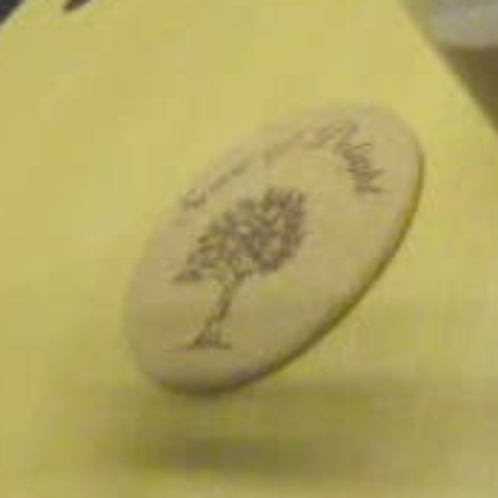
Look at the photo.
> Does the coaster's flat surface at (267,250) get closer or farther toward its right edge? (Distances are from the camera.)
closer
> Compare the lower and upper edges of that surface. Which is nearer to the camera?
lower
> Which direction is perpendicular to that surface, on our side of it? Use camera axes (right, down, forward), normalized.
x=-0.61, y=-0.53, z=-0.59
